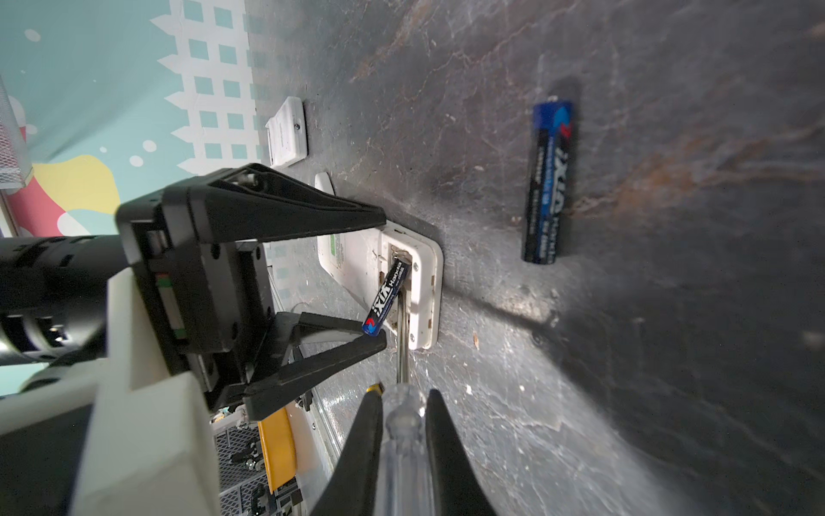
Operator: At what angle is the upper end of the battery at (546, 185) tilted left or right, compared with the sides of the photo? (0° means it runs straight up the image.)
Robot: Right by 7 deg
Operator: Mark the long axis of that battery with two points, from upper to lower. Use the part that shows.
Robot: (556, 99) and (537, 263)
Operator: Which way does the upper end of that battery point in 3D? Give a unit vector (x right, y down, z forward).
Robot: x=0.02, y=-0.96, z=-0.28
